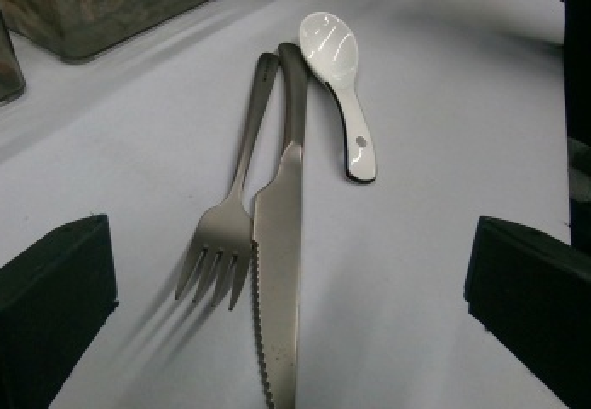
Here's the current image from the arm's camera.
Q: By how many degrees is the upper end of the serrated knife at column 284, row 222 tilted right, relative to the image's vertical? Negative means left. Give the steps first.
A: Ends: upper column 301, row 43; lower column 265, row 407
Result: 6
